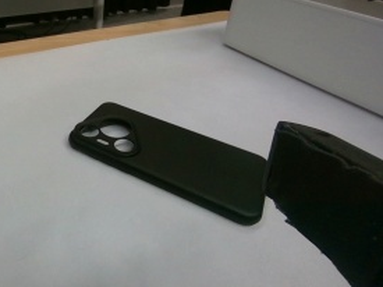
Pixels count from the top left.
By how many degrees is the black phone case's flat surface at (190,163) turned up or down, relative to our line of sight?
47° up
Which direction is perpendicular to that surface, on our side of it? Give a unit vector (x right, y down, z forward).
x=0.24, y=-0.75, z=-0.61
